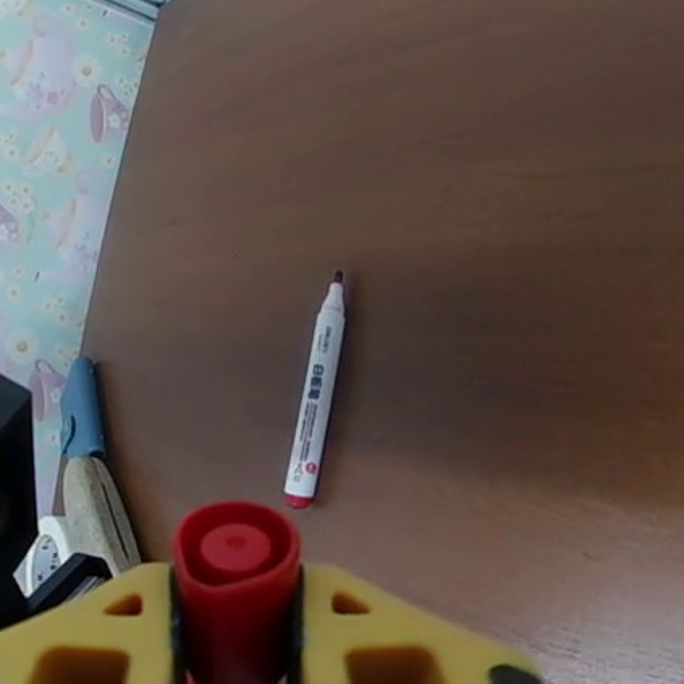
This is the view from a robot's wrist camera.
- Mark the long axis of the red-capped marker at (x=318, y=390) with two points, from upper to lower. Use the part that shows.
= (x=338, y=270) and (x=296, y=508)
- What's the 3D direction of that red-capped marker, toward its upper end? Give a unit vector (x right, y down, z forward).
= x=0.16, y=-0.98, z=0.08
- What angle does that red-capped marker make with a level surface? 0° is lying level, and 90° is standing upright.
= 1°.
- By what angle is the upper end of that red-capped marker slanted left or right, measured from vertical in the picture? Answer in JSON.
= {"direction": "right", "degrees": 10}
